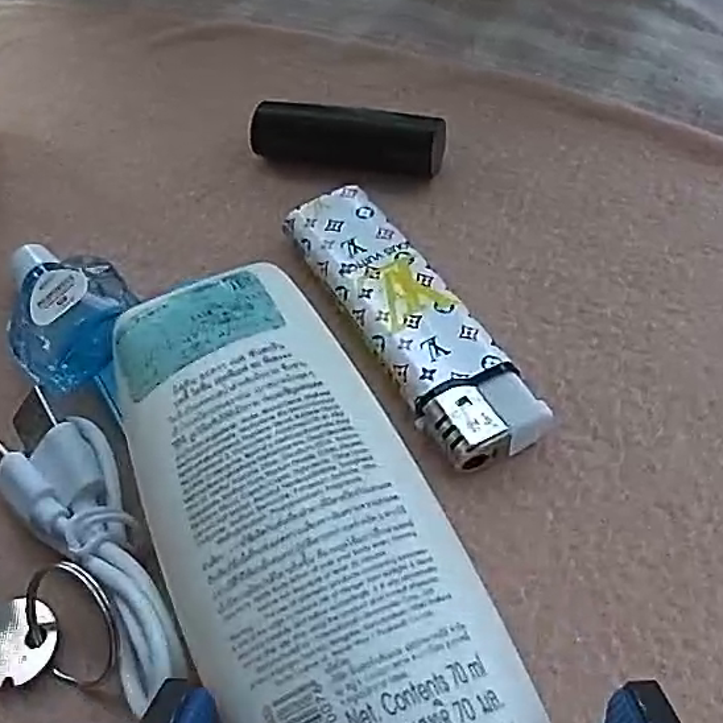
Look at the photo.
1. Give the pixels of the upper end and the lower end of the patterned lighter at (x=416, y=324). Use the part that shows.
(x=315, y=193) and (x=515, y=457)
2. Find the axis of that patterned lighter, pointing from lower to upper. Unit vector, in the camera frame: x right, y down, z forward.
[-0.47, -0.69, 0.56]
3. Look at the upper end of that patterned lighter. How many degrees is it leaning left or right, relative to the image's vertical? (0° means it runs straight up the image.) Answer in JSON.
{"direction": "left", "degrees": 37}
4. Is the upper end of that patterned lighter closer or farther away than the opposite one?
farther away
